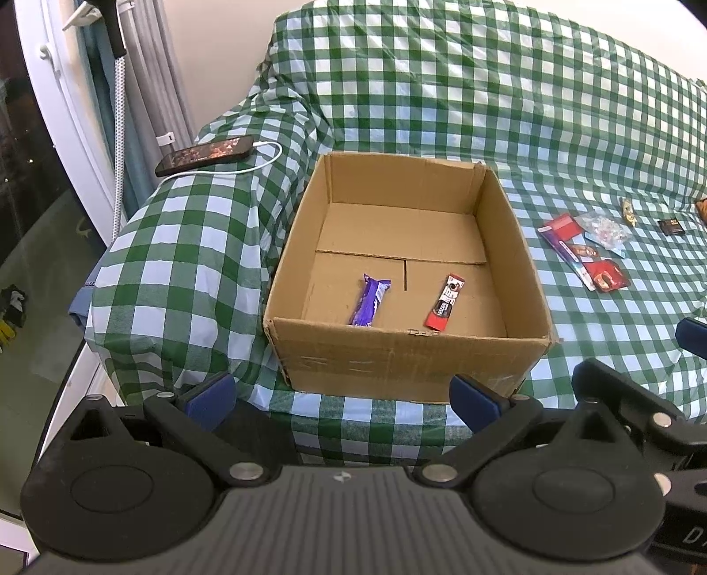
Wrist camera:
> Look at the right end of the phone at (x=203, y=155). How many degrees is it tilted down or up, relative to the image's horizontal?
Up by 14 degrees.
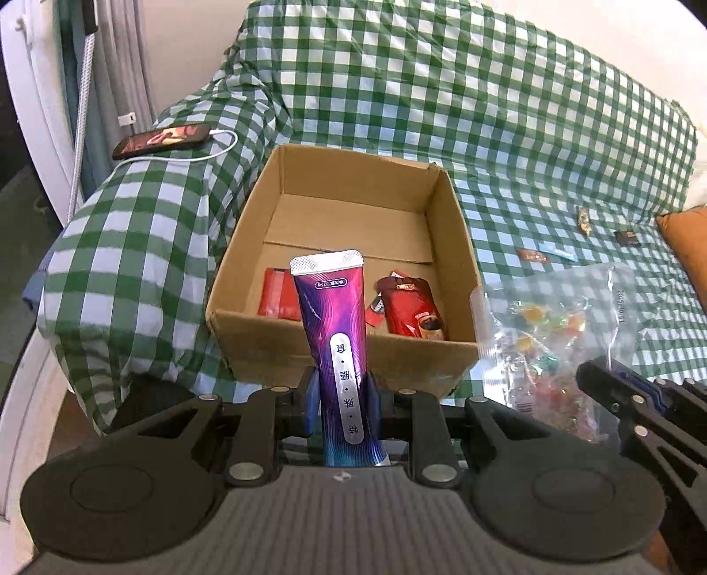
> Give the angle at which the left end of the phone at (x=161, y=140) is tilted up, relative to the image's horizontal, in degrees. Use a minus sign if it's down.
-10
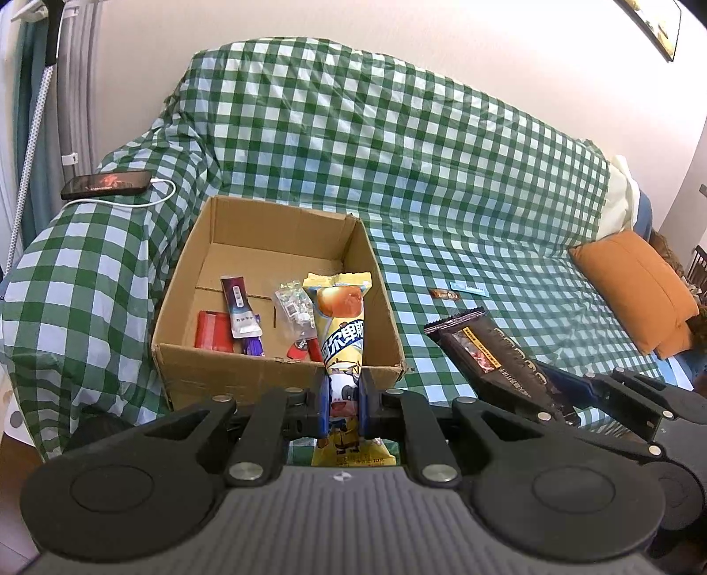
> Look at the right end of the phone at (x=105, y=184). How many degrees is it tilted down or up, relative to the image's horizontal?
Up by 5 degrees.
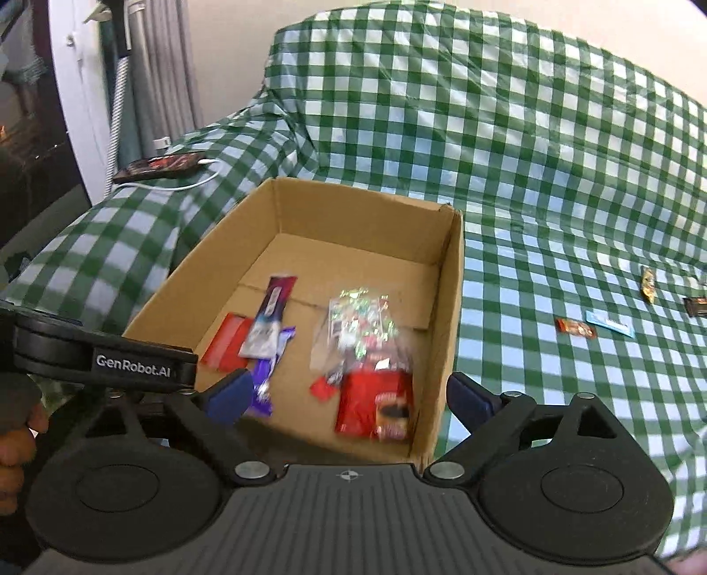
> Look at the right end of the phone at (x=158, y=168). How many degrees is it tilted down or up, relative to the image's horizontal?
Up by 9 degrees.
